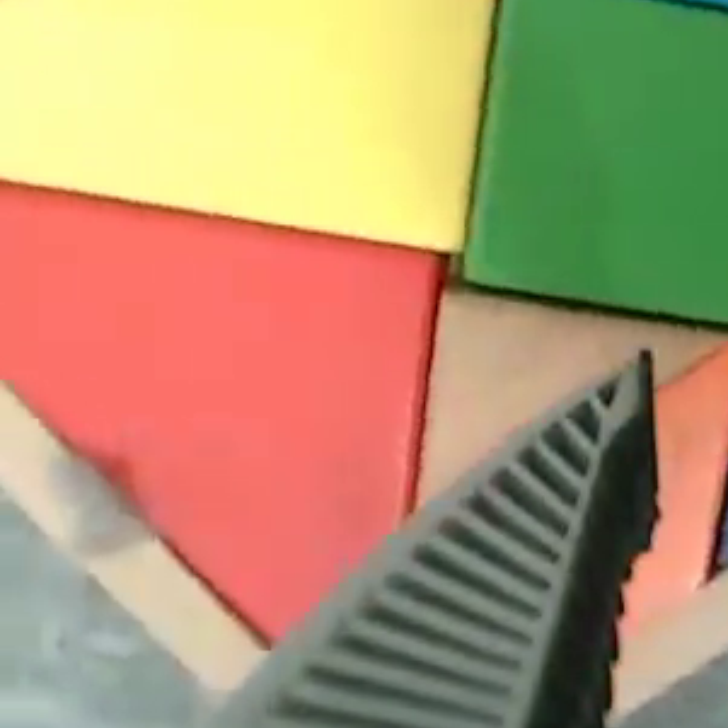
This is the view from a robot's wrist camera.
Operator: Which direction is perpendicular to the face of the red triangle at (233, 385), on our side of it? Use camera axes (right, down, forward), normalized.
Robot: (-0.33, 0.37, -0.87)
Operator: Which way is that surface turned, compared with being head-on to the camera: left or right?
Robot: left
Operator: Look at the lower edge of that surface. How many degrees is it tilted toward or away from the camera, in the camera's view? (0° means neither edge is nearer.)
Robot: away by 25°
